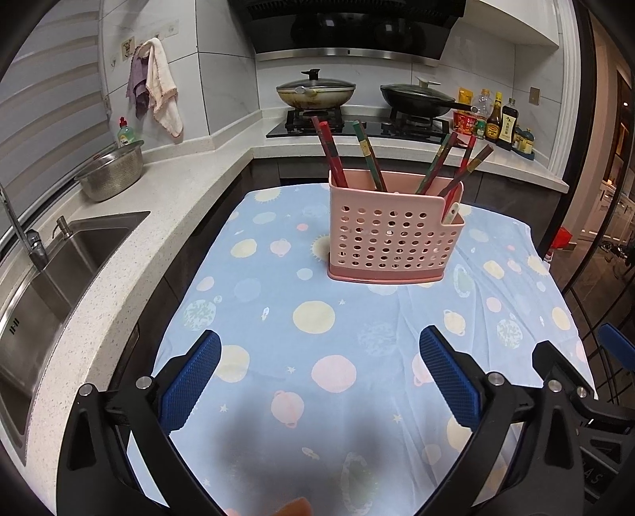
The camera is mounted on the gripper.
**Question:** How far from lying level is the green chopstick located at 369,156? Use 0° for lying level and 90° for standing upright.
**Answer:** 61°

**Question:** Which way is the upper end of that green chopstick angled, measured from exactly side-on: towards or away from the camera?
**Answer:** towards the camera

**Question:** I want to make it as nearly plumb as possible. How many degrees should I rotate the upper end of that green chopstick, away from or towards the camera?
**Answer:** turn it 21° away from the camera

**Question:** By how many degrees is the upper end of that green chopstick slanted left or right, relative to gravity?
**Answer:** 21° left

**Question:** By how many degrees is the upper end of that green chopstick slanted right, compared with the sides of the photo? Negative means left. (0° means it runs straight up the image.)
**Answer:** -21

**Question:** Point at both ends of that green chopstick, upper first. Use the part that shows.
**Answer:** 355,120 and 382,192

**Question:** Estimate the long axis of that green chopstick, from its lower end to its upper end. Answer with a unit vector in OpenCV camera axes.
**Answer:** x=-0.42, y=-0.45, z=-0.79

